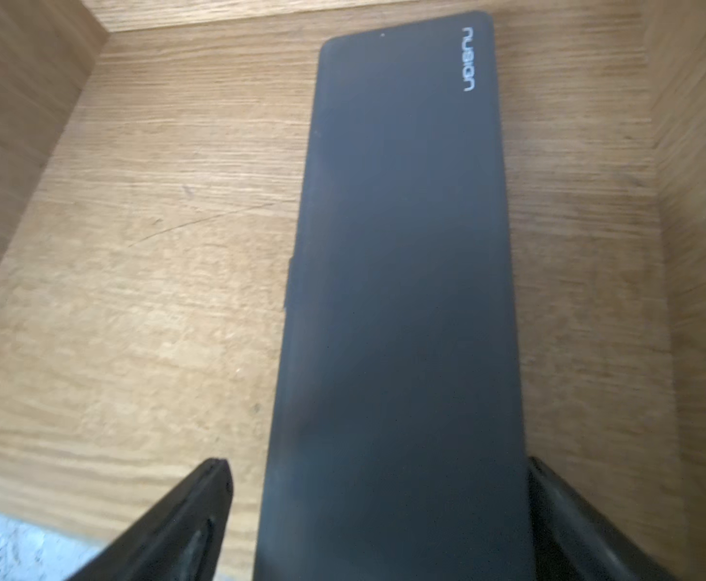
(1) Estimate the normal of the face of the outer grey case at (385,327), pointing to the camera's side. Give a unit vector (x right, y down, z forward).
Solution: x=-0.25, y=-0.32, z=-0.91
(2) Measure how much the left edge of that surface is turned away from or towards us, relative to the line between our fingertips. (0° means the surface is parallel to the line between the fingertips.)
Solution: 11 degrees away from us
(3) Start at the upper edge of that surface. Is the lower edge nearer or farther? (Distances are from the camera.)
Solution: nearer
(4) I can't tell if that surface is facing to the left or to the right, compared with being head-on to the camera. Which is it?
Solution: to the left
